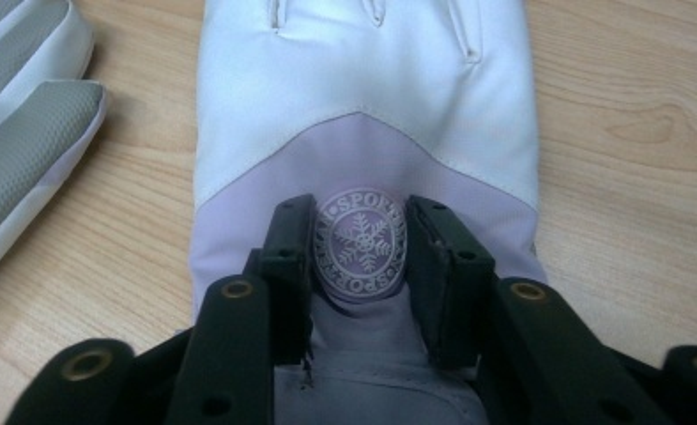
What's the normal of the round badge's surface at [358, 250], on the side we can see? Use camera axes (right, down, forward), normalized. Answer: [0.04, -0.19, -0.98]
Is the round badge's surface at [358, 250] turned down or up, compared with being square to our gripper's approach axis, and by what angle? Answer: 29° up
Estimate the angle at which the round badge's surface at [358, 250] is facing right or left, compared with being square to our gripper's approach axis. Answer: 2° left
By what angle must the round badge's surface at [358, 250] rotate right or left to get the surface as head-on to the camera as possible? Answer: turn it 4° left
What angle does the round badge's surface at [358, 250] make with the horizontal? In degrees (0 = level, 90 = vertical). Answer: 10°
